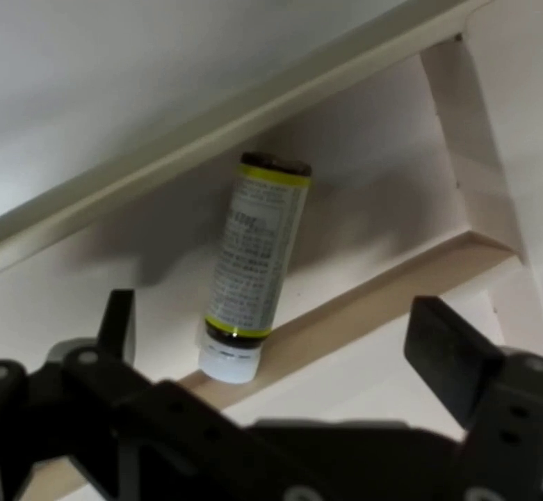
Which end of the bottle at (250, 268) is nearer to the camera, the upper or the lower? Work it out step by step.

Ends: lower (226, 382); upper (274, 155)
Axis, upper to lower (right, down, forward): [-0.21, 0.95, 0.22]
Result: the upper end

